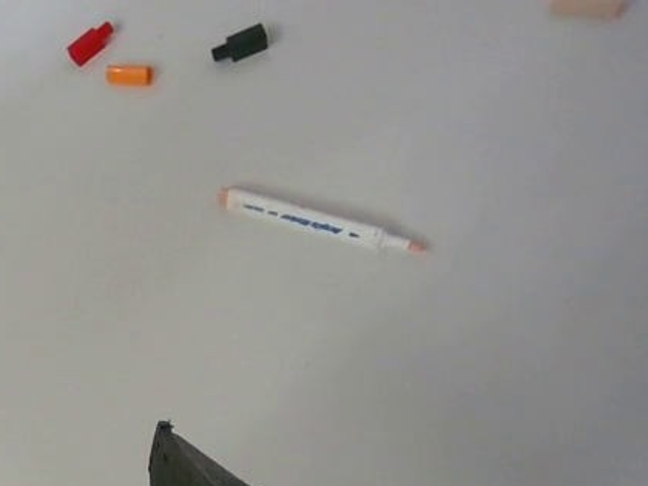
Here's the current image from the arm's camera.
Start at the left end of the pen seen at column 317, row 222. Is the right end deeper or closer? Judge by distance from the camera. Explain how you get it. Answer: Ends: right column 426, row 251; left column 218, row 195
Axis, left to right (right, down, forward): (0.94, 0.31, -0.16)
Result: closer
